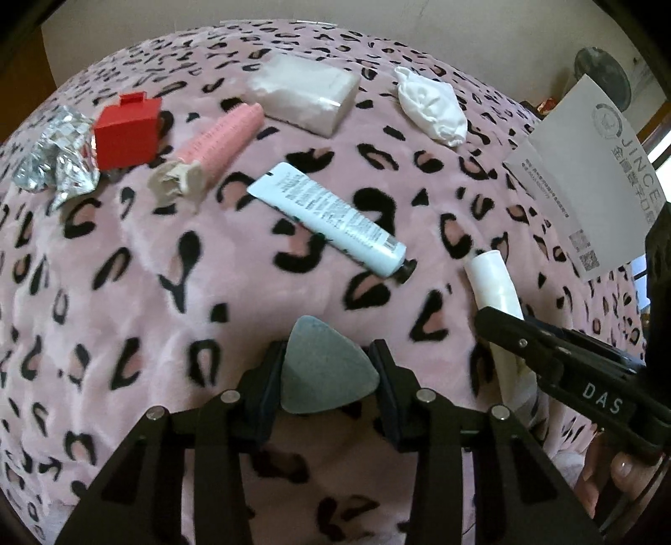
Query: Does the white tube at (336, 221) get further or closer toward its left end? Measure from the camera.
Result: further
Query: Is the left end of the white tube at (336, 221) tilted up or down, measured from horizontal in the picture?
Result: up
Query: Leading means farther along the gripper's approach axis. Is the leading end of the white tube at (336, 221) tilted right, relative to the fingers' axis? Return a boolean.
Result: false
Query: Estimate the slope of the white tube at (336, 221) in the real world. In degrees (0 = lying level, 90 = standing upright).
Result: 3 degrees
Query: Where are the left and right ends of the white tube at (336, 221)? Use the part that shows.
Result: (259, 170) and (410, 275)
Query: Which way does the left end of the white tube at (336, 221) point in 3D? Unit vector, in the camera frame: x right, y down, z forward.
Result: [-0.80, -0.59, 0.09]
